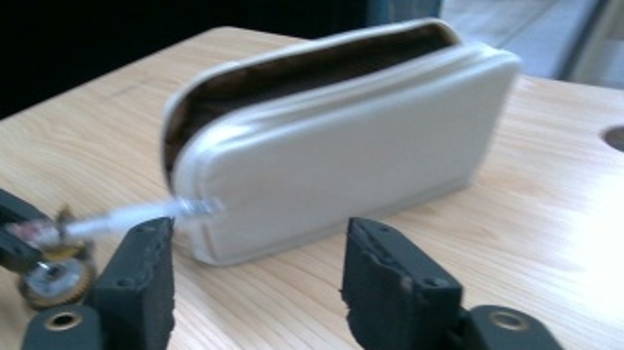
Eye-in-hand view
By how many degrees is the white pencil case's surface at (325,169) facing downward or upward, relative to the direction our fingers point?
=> Downward by 27 degrees
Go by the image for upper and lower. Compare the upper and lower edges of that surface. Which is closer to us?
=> The upper edge
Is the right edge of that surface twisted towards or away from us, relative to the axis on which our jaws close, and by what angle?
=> Away from us by 18 degrees
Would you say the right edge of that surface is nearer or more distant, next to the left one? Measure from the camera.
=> More distant
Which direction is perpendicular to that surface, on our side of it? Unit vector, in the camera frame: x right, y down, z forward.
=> [0.45, 0.60, -0.66]
